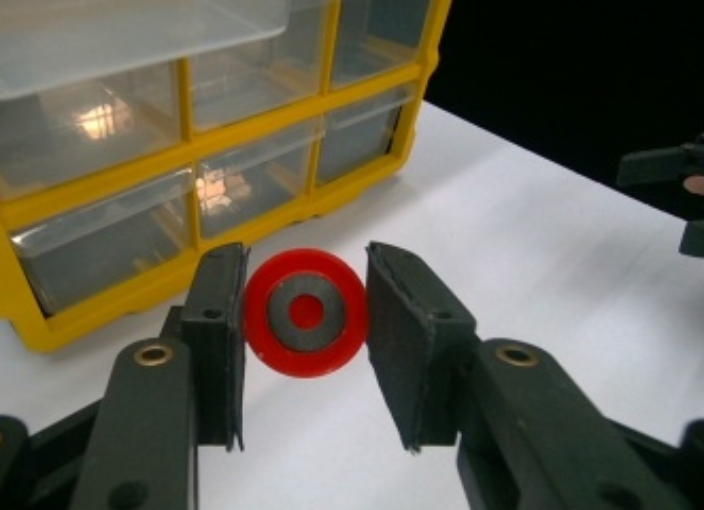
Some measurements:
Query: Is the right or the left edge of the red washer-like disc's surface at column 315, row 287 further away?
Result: right
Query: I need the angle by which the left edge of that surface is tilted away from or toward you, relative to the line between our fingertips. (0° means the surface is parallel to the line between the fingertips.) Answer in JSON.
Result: {"direction": "toward", "degrees": 4}
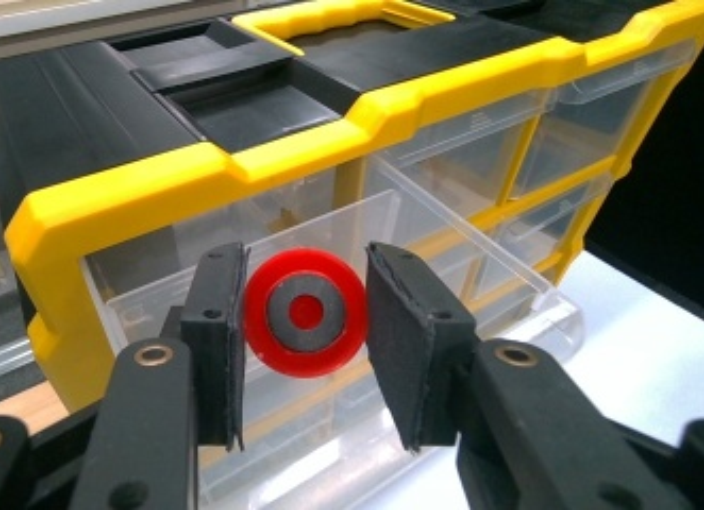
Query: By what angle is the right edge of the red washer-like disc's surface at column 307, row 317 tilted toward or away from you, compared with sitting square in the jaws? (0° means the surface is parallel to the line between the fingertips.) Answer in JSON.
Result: {"direction": "away", "degrees": 1}
